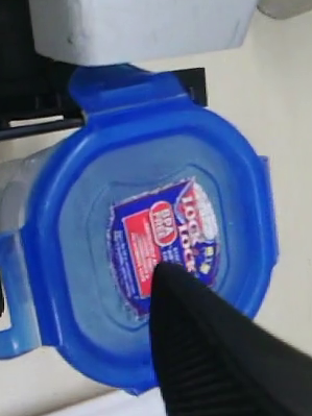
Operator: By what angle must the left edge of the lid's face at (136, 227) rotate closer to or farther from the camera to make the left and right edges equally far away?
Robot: Turn it 32 degrees farther from the camera
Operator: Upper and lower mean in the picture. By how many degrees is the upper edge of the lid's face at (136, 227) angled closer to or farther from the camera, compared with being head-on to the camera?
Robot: 5 degrees closer to the camera
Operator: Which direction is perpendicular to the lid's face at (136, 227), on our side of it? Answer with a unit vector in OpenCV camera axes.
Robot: x=0.56, y=0.04, z=-0.83
